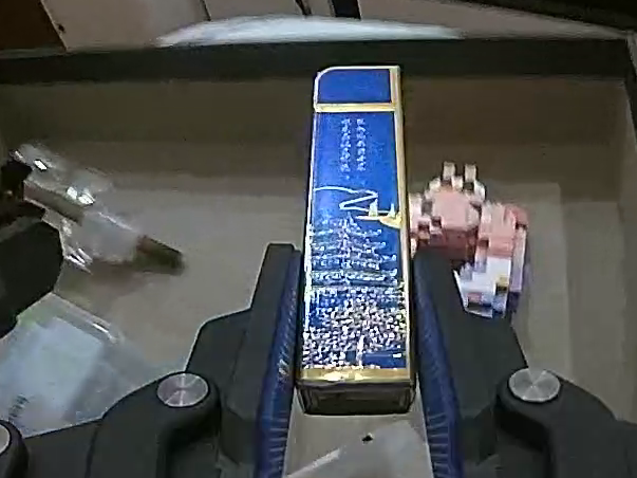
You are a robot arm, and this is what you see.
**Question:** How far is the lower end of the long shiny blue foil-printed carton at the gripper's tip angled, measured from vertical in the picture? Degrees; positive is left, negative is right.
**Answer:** 0

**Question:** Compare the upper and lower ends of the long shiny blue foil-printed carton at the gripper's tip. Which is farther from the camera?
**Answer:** The upper end

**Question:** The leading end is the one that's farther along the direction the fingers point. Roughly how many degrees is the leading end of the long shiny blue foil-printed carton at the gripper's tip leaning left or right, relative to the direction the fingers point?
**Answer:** 0°

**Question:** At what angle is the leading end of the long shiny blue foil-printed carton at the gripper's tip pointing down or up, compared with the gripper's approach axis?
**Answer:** 33° up

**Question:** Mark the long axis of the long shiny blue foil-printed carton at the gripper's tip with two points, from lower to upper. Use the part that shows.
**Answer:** (x=355, y=414) and (x=355, y=66)

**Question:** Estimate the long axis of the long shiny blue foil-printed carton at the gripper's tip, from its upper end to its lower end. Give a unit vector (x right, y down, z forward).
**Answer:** [-0.03, 0.86, -0.50]

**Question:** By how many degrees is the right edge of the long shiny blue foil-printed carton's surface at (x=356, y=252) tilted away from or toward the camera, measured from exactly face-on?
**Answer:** 2° toward the camera

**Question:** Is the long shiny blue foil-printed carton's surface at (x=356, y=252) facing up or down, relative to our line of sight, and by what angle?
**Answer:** 29° up

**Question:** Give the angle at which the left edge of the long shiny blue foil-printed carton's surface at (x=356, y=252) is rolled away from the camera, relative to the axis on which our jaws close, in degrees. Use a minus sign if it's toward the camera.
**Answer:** 2

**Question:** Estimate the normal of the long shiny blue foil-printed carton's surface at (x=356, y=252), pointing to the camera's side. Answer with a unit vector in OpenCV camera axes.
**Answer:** [-0.07, -0.50, -0.86]

